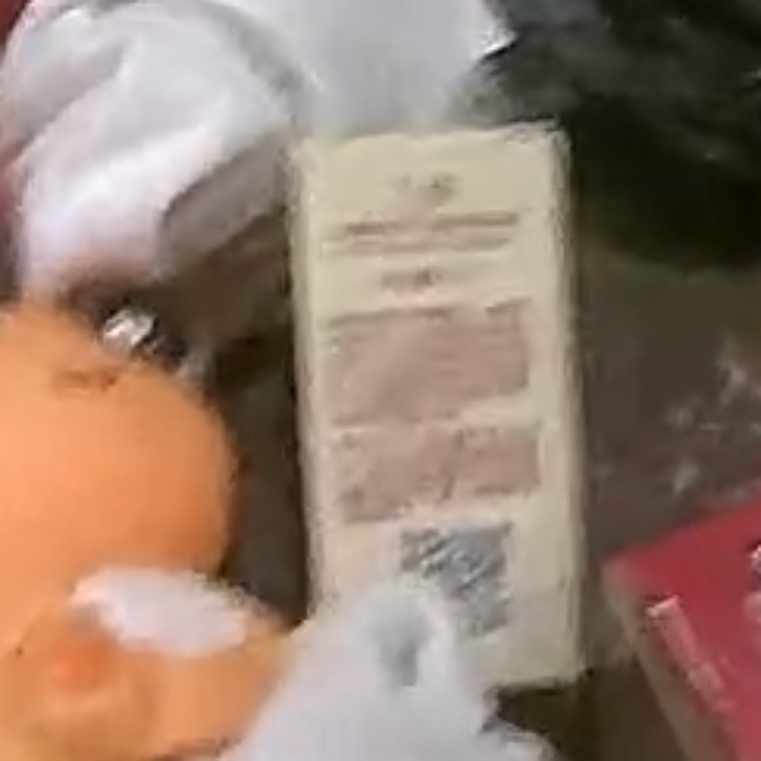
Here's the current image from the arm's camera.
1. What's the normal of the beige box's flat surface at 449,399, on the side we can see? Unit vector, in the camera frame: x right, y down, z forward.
(0.05, 0.09, -1.00)
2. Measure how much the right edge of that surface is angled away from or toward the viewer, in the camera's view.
Away by 5°.
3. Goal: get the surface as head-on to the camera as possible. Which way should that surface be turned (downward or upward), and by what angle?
Turn it up by 5°.
